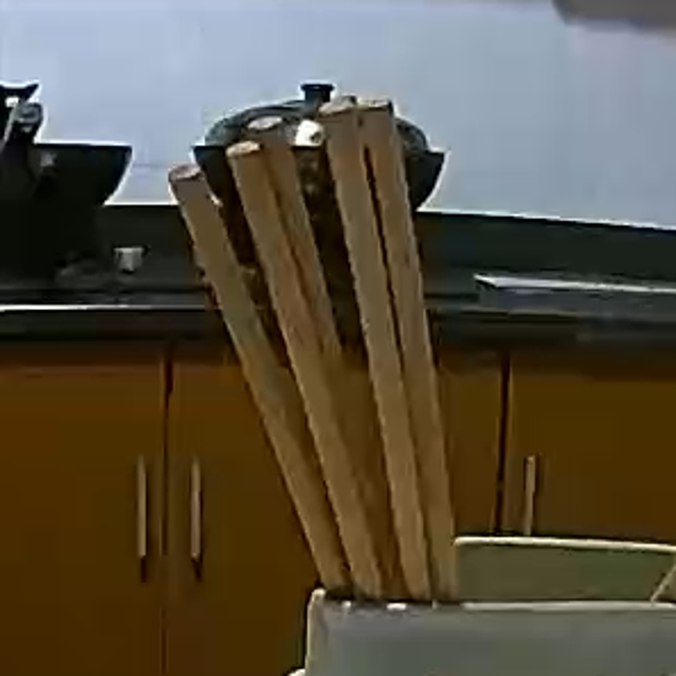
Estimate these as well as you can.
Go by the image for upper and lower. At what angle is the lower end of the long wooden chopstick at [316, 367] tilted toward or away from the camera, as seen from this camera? Away from the camera by 30°
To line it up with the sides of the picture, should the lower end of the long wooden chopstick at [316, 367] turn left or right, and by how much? Turn it left by 15°
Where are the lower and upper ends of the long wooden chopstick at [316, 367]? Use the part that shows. [373, 599] and [253, 137]
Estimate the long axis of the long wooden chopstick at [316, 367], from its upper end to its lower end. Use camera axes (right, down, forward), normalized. (0.21, 0.86, 0.47)
